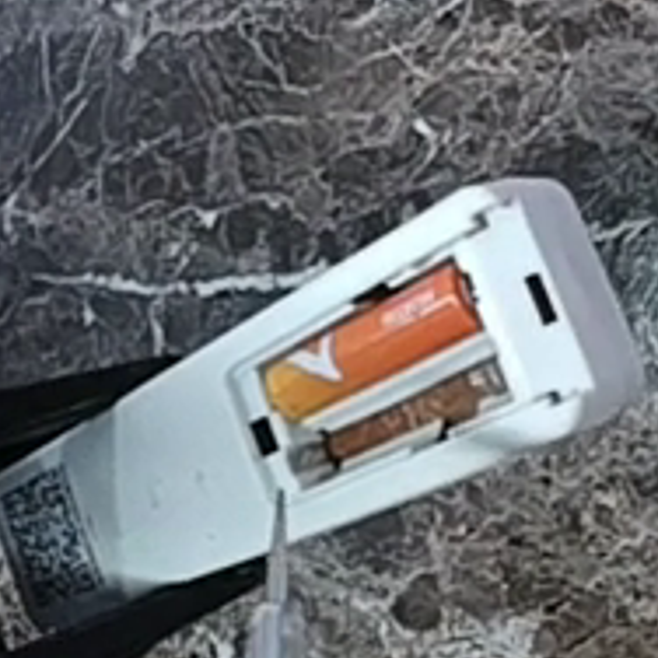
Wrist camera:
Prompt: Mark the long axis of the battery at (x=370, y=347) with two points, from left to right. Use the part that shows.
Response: (x=269, y=401) and (x=471, y=292)

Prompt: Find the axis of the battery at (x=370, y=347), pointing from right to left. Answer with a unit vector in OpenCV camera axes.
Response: x=-0.63, y=0.36, z=0.68

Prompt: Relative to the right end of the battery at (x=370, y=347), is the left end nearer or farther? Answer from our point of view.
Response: farther

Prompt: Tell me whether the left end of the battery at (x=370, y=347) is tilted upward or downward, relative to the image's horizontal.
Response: down

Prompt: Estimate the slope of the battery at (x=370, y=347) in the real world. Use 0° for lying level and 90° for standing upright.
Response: 7°

